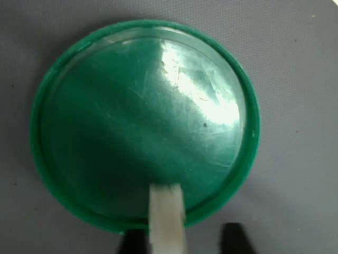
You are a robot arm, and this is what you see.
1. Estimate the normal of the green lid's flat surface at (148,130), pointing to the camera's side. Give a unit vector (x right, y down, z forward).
(0.12, 0.30, -0.94)
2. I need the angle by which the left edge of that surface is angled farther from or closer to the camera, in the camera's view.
4 deg closer to the camera
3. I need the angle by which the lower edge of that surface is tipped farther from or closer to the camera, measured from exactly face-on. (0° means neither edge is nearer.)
18 deg farther from the camera
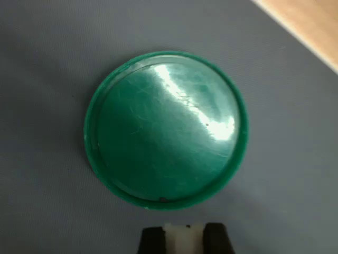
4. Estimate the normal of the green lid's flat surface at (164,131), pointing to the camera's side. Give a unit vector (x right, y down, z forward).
(0.11, 0.20, -0.97)
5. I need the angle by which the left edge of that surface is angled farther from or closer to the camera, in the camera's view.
5 deg closer to the camera
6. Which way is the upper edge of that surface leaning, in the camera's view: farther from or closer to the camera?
closer to the camera
